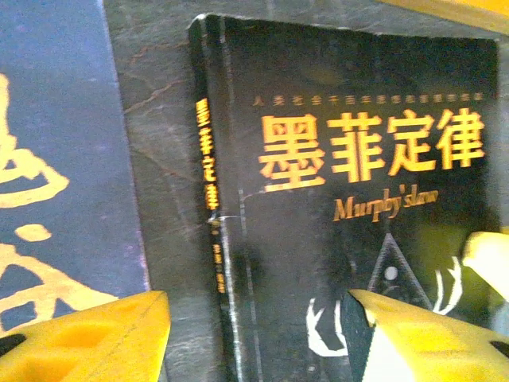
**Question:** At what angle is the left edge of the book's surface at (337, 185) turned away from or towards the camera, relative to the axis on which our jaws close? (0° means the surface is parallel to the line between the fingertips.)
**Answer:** 22° towards

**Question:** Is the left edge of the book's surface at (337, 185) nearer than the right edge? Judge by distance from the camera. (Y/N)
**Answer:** Y

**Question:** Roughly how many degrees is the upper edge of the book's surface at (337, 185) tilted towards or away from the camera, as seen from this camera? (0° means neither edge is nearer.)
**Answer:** 3° towards

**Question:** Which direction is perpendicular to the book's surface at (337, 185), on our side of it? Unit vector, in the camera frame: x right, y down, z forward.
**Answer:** x=0.36, y=0.05, z=-0.93

